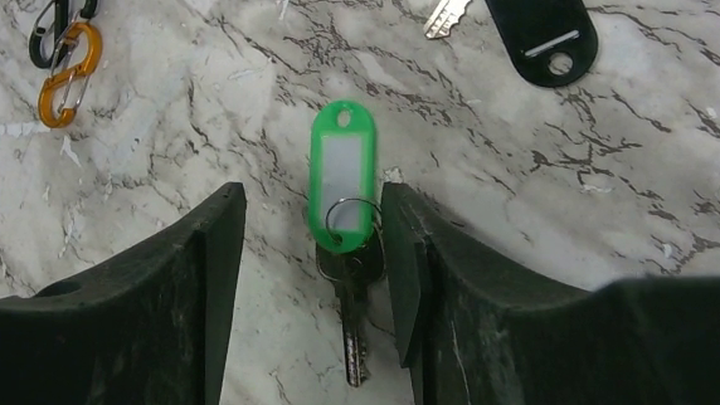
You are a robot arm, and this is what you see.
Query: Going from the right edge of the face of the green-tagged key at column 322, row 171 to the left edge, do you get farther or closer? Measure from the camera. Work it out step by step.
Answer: Normal (right, down, forward): (-0.44, 0.04, -0.90)
Result: farther
